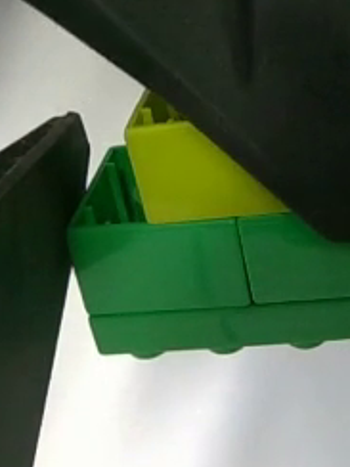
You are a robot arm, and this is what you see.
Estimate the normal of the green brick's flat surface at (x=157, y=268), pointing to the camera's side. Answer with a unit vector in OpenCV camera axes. x=-0.20, y=0.53, z=-0.83
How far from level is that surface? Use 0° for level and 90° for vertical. 15 degrees
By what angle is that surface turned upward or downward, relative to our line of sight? Down by 35 degrees
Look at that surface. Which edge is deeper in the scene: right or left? Left
